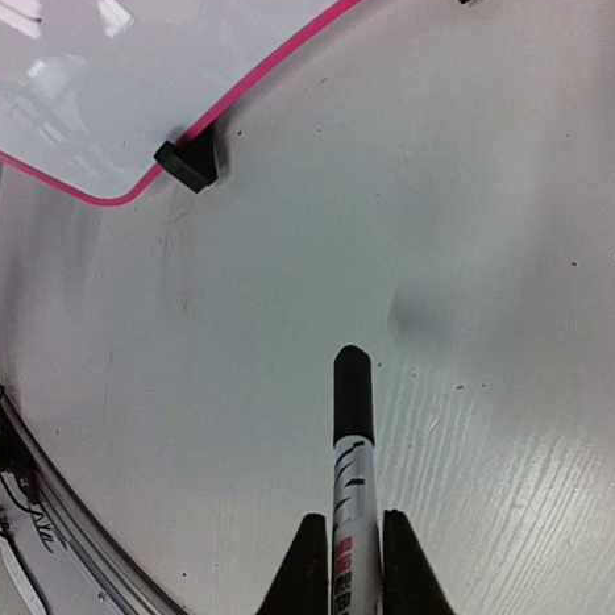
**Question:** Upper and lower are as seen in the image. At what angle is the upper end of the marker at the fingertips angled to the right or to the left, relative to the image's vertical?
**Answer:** Left by 1 degree.

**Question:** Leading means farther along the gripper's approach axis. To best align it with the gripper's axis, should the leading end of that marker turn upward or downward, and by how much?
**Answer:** 0 degrees.

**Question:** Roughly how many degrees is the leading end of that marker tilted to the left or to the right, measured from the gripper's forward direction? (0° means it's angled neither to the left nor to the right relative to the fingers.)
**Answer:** Left by 1 degree.

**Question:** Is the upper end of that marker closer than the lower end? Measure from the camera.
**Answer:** No.

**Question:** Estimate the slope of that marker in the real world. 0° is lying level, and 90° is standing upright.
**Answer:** 50 degrees.

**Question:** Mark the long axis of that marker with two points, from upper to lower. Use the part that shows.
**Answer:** column 352, row 346 and column 357, row 614

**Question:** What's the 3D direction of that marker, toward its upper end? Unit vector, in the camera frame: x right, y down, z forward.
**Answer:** x=0.08, y=-0.45, z=0.89

